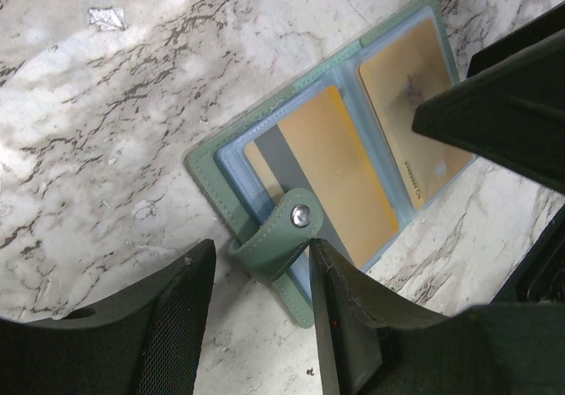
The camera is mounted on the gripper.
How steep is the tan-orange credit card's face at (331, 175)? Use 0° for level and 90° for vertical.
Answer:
1°.
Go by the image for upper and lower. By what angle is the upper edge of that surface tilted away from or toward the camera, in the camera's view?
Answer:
Toward the camera by 4°.
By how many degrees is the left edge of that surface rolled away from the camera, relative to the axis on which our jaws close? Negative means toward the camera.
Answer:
-28
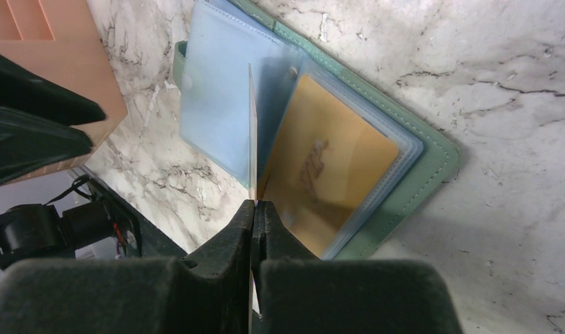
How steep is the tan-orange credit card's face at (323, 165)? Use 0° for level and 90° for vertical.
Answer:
3°.
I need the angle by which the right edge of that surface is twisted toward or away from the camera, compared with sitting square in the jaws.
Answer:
Toward the camera by 42°.
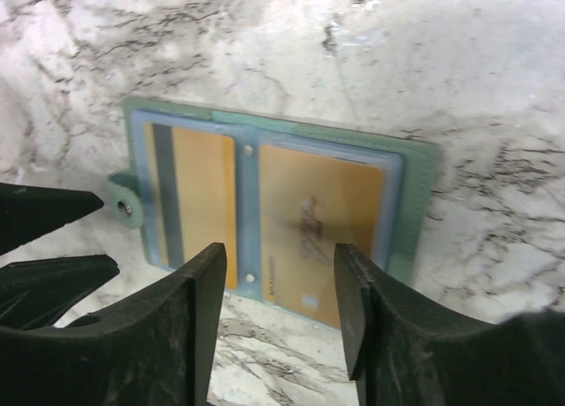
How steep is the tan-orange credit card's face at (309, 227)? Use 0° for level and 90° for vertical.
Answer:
0°.
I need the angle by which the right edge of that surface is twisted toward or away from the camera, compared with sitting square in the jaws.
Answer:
Toward the camera by 25°.
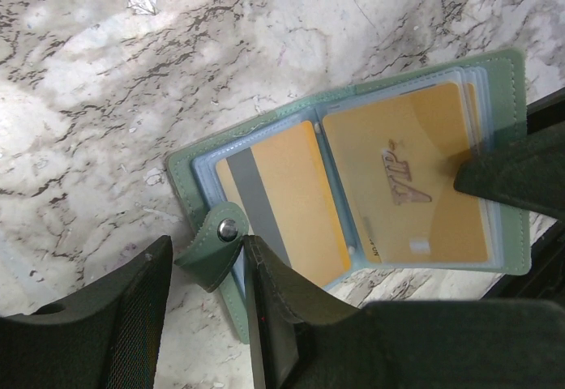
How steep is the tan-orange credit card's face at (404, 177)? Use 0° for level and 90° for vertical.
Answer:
65°.
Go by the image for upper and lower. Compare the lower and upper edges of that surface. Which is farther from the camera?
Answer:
The lower edge.
